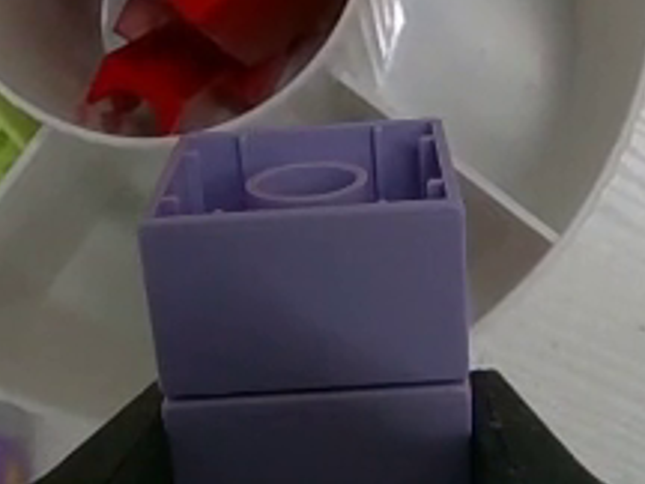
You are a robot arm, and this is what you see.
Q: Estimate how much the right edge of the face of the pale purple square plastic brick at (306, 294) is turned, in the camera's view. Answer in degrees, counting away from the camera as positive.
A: -4
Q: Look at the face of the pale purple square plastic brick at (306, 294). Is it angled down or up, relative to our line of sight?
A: Down
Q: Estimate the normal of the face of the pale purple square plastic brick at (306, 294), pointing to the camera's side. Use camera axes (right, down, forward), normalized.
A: [-0.05, 0.37, -0.93]
